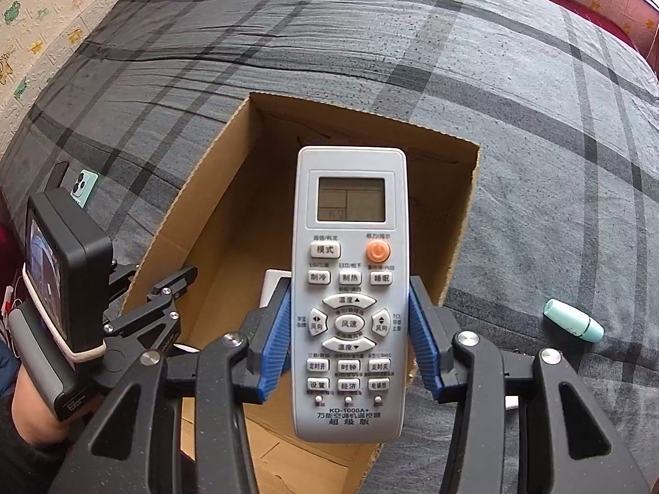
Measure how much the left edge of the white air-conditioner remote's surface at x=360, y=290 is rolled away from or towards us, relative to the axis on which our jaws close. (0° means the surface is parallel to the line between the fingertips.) Towards by 1 degree.
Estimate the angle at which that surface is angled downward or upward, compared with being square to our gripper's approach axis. Up by 28 degrees.
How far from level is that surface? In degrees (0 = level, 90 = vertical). 12 degrees.
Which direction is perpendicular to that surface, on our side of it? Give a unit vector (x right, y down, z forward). (-0.05, -0.10, -0.99)
